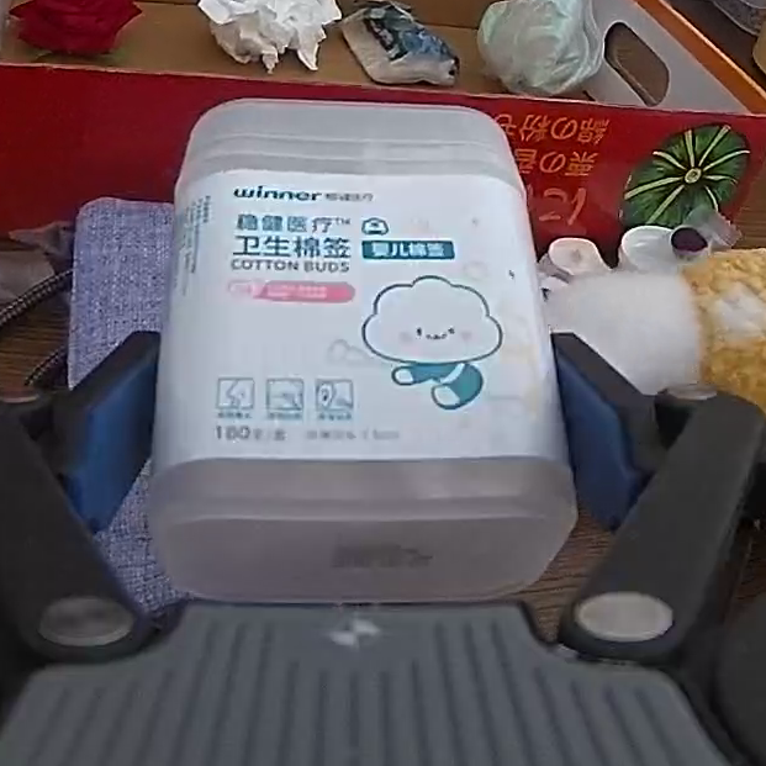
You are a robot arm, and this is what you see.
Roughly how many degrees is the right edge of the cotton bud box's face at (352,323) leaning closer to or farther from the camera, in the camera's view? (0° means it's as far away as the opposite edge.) farther from the camera by 4 degrees
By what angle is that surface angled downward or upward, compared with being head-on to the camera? upward by 33 degrees
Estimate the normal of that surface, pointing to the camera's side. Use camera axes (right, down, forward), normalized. x=0.09, y=-0.49, z=-0.87
